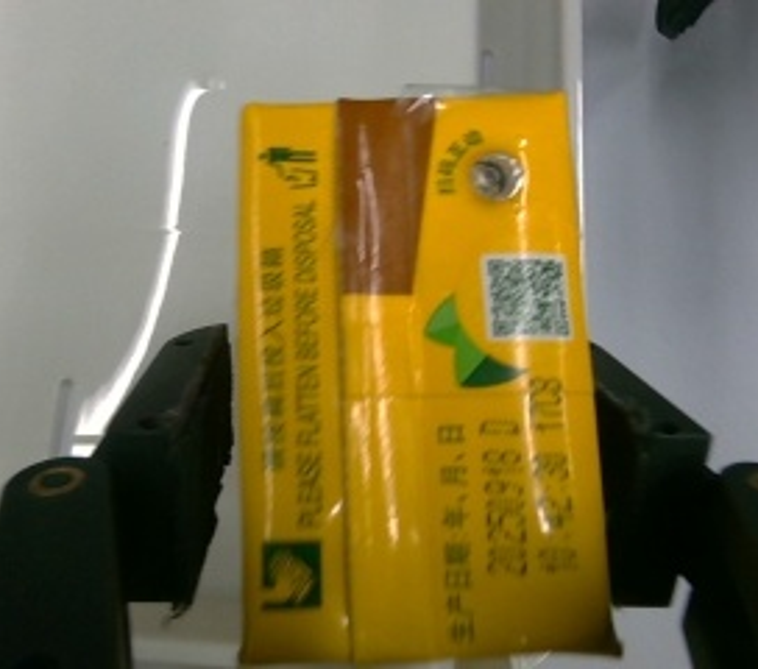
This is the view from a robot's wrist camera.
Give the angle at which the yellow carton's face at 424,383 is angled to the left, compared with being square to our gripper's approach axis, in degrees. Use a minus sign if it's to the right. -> -1
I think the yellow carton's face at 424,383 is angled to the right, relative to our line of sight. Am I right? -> Yes.
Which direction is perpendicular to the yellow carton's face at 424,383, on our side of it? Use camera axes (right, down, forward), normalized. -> x=0.10, y=-0.15, z=-0.98
